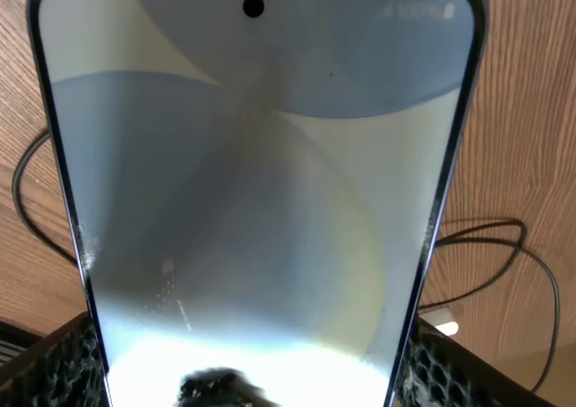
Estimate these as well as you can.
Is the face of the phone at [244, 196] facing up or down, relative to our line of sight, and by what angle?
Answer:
down by 24°
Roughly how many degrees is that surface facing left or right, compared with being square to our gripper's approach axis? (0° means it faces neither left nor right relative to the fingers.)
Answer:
left by 1°
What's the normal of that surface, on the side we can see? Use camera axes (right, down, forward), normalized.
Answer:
(0.05, 0.43, -0.90)
